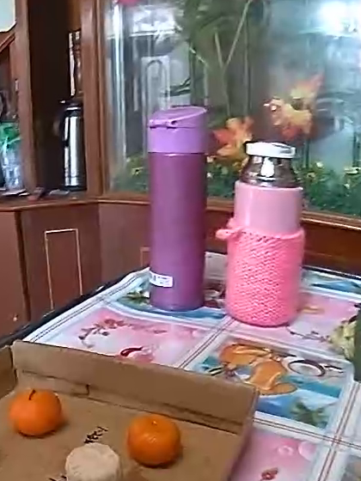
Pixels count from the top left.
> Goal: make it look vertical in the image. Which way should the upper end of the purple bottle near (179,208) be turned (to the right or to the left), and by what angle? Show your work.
Ends: upper (180,106); lower (177,311)
Result: Turn it left by 1°
